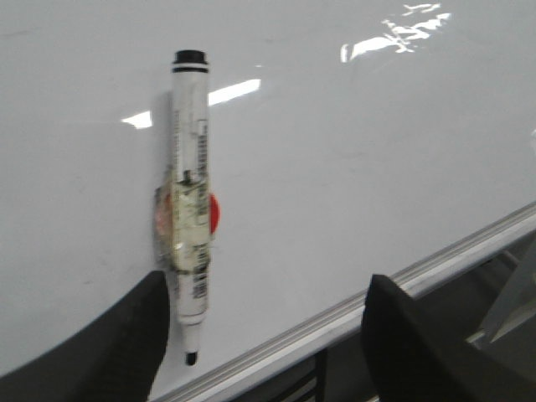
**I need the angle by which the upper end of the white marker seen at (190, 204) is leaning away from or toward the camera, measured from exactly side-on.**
toward by 7°

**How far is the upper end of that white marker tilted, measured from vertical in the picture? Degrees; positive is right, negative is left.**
0

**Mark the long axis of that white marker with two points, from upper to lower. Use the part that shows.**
(189, 50) and (190, 364)

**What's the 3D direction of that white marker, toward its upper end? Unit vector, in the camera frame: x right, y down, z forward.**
x=0.01, y=-1.00, z=-0.10

